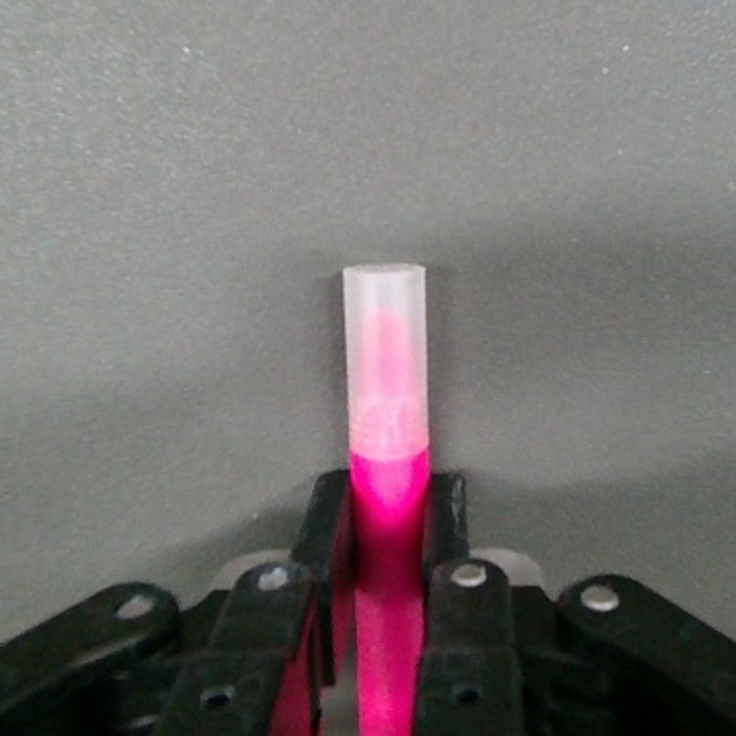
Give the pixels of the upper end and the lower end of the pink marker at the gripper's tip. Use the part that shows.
(388,266) and (388,735)
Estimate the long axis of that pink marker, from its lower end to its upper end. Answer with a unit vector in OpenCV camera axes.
x=-0.01, y=-0.99, z=-0.14
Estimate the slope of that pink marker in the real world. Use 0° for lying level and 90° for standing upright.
6°.
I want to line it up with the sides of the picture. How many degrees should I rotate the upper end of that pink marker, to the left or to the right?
0°.
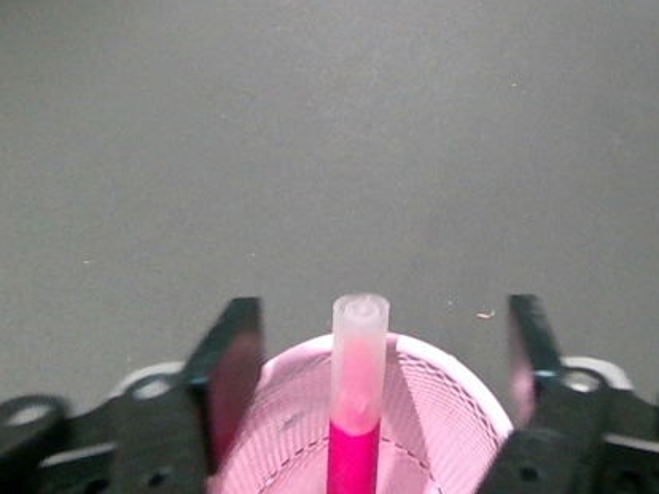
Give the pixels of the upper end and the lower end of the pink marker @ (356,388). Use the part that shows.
(362,295) and (350,493)
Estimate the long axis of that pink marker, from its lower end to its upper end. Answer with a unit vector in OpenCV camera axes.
x=0.04, y=-0.95, z=-0.30
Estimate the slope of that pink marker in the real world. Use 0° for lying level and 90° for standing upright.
47°.
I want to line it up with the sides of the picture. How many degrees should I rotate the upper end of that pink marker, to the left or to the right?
Turn it 3° to the left.
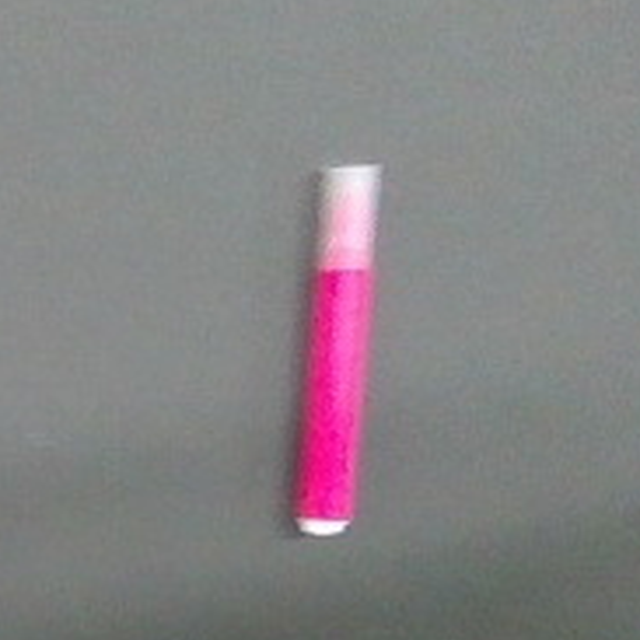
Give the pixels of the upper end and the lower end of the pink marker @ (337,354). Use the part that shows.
(352,167) and (323,534)
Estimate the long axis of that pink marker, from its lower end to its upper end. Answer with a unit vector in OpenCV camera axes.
x=0.03, y=-1.00, z=-0.08
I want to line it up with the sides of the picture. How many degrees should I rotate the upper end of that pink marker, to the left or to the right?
Turn it 4° to the left.
